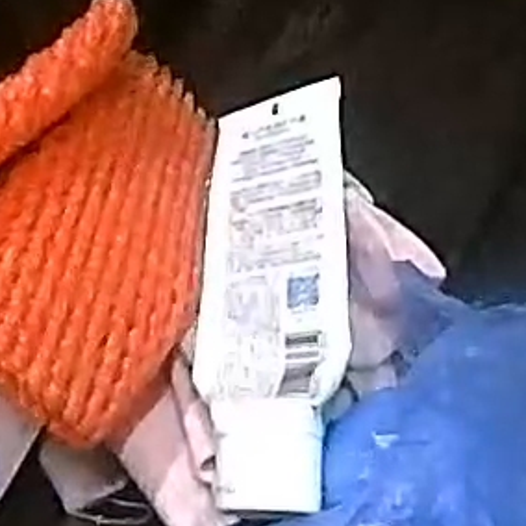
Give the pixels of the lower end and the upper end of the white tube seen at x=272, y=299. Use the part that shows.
x=272, y=519 and x=274, y=76
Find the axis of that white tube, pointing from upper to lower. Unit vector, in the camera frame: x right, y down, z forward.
x=-0.01, y=0.91, z=-0.42
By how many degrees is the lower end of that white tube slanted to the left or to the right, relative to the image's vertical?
0 degrees
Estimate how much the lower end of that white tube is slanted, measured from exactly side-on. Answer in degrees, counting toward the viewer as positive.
24
